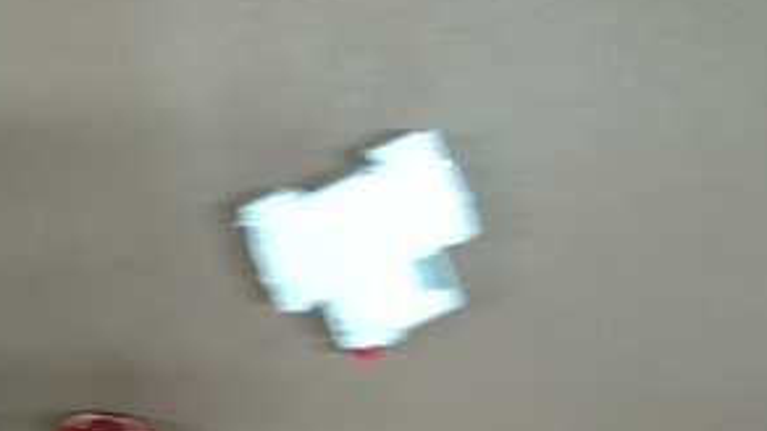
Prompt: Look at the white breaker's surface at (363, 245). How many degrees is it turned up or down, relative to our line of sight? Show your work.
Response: Normal (right, down, forward): [0.16, 0.09, -0.98]
Result: Down by 7 deg

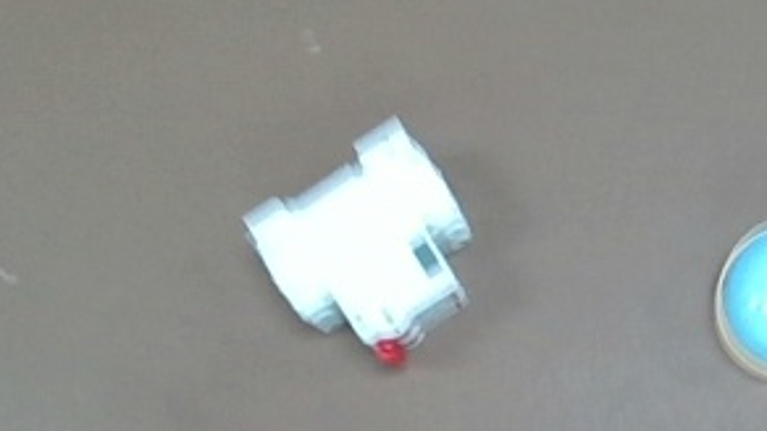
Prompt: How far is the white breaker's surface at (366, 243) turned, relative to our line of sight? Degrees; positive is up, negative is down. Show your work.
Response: Normal (right, down, forward): [-0.20, -0.25, -0.95]
Result: 14

